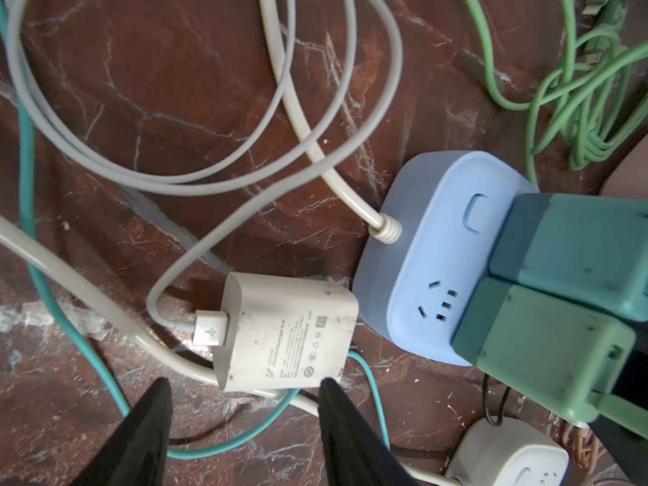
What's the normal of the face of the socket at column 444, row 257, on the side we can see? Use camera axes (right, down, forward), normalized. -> (0.50, 0.22, -0.84)
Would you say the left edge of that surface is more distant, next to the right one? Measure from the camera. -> Nope.
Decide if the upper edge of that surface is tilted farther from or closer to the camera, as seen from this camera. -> Closer.
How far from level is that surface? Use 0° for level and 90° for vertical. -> 3 degrees.
